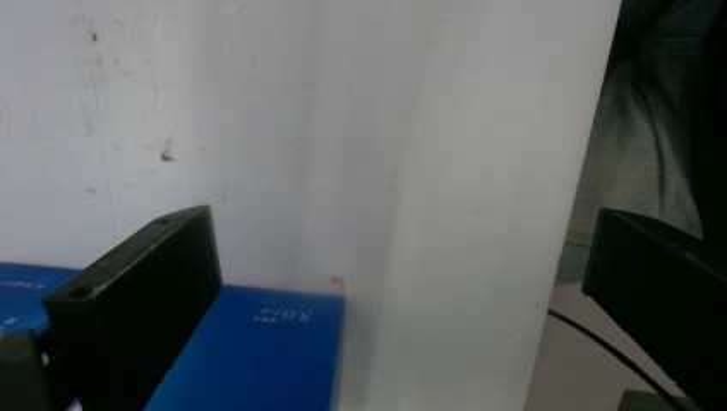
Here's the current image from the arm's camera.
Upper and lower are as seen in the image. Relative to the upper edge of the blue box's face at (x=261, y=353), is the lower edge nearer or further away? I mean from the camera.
Nearer

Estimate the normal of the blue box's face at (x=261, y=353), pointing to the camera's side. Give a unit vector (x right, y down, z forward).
(0.10, -0.95, -0.31)

